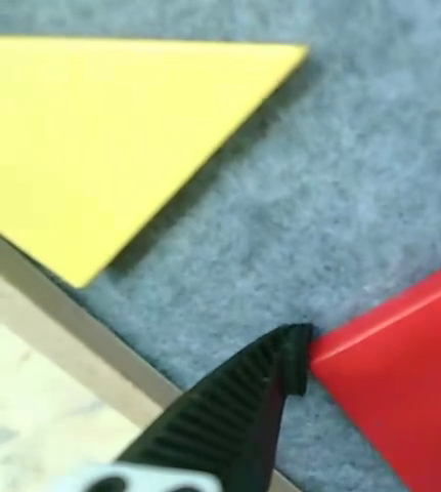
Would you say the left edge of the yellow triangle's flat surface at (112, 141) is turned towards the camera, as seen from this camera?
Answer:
no
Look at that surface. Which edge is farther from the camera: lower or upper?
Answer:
the lower edge
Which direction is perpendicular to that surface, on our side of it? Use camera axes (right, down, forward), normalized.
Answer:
[-0.19, 0.41, -0.89]
